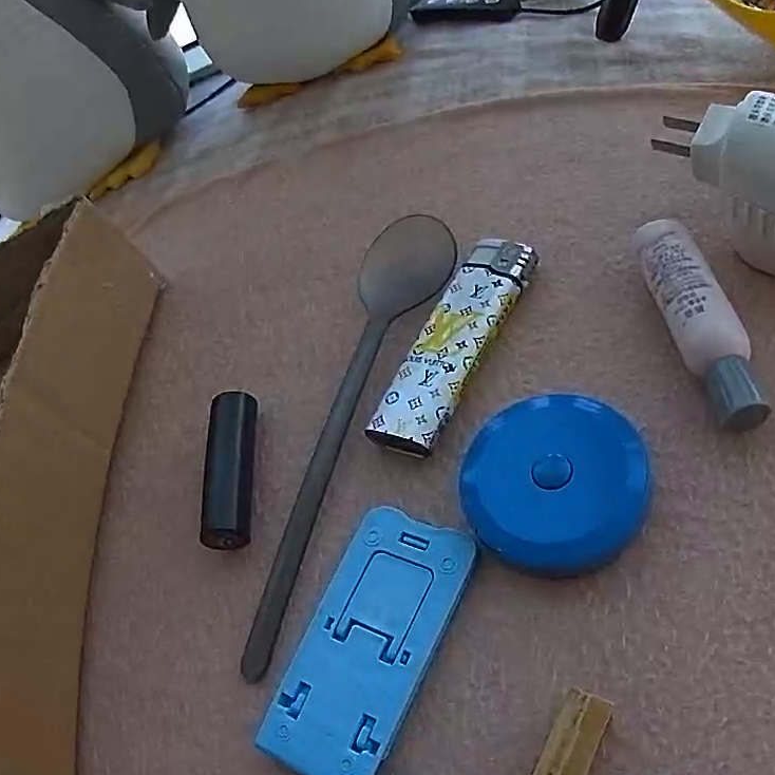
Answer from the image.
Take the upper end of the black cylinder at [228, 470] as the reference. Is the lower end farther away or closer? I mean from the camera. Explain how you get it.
Ends: lower [225, 549]; upper [234, 391]
Axis, upper to lower (right, down, forward): [0.04, 0.81, -0.58]
Result: closer
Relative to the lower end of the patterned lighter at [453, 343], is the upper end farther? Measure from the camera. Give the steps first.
Ends: upper [514, 238]; lower [395, 452]
Axis, lower to upper (right, down, forward): [0.43, -0.82, 0.38]
Result: yes
